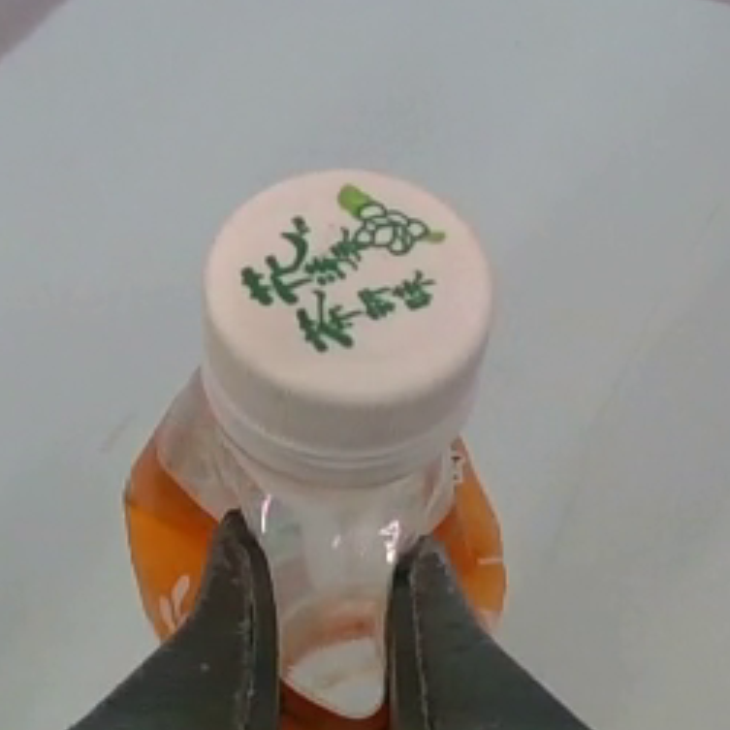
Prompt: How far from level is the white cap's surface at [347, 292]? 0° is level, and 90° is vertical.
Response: 8°

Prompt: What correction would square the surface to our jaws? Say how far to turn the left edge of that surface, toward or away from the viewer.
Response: Turn it 2° toward the viewer

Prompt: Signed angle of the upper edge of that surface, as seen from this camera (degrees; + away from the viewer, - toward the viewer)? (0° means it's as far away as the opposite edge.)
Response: 34

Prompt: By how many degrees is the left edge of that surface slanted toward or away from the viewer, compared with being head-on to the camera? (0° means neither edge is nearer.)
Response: 4° away from the viewer

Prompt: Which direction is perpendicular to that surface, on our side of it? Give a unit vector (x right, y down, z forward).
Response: (-0.04, -0.51, -0.86)

